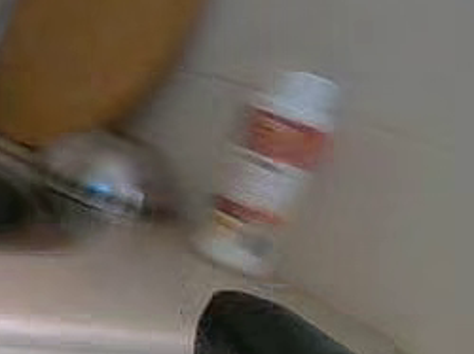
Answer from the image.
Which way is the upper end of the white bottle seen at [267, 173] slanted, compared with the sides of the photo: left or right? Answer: Right
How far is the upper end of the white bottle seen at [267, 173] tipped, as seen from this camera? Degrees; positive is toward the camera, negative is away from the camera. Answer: 0
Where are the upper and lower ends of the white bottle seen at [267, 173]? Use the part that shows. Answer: [312, 74] and [226, 265]
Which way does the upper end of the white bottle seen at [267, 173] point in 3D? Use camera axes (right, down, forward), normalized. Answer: [0.38, -0.93, -0.01]
